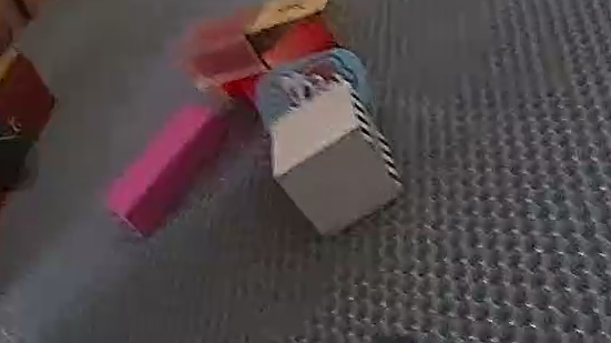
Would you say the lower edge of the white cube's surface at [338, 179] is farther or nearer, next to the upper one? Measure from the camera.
Farther.
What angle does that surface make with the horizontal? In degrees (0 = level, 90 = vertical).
84°.
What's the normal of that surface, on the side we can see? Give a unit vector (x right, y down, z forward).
x=0.08, y=0.55, z=-0.83
